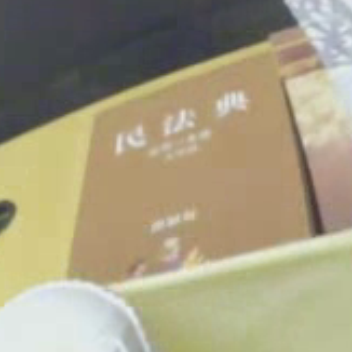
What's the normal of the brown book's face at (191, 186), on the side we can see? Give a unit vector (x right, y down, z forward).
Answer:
(-0.48, -0.67, -0.56)
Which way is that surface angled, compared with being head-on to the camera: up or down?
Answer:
Up.
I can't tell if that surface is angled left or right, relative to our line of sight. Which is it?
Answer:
Left.
